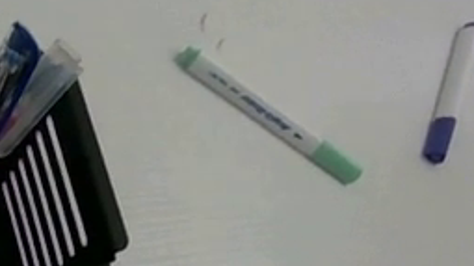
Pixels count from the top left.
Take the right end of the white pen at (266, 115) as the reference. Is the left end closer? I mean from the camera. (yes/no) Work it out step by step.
Ends: left (178, 54); right (356, 179)
Axis, right to left (right, down, forward): (-0.79, -0.57, -0.23)
Result: Yes.
